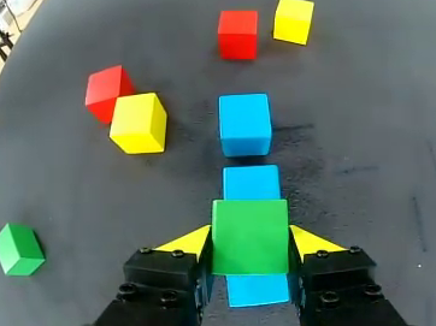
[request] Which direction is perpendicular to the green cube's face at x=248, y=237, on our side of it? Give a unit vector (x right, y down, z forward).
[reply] [-0.12, -0.32, -0.94]
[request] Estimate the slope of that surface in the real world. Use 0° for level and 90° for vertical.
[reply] 0°.
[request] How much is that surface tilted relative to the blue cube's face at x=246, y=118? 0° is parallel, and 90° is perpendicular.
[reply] 3°.
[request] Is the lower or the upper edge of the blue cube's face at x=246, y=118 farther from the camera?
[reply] Upper.
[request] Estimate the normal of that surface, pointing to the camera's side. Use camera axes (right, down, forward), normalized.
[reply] [-0.13, -0.26, -0.96]
